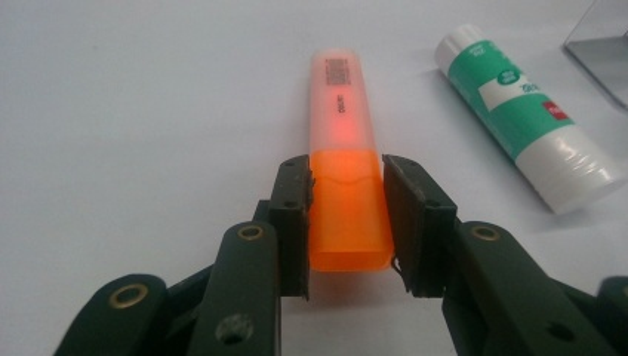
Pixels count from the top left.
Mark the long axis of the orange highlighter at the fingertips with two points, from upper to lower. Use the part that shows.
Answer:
(336, 49) and (353, 271)
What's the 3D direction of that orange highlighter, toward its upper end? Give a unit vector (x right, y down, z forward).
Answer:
[0.01, -0.76, 0.64]
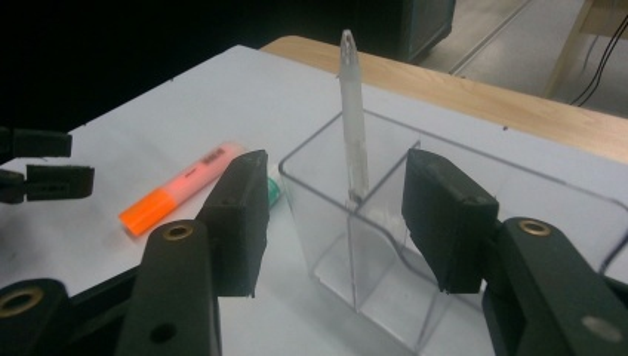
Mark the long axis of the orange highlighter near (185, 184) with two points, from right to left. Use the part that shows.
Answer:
(238, 145) and (125, 229)
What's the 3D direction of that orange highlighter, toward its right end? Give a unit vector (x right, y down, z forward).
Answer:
[0.64, -0.60, 0.48]
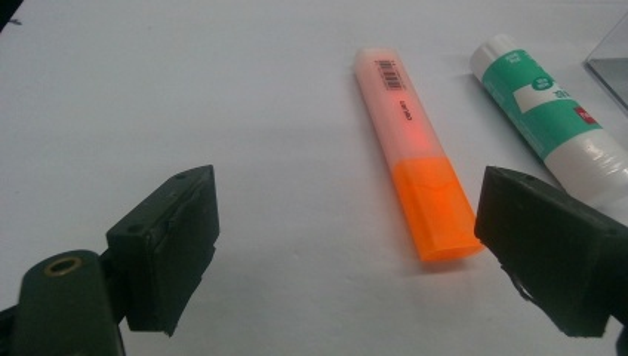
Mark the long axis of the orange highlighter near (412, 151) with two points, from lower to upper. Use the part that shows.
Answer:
(457, 258) and (368, 46)
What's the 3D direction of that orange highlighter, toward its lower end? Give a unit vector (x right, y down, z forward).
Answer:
[0.16, 0.82, -0.55]
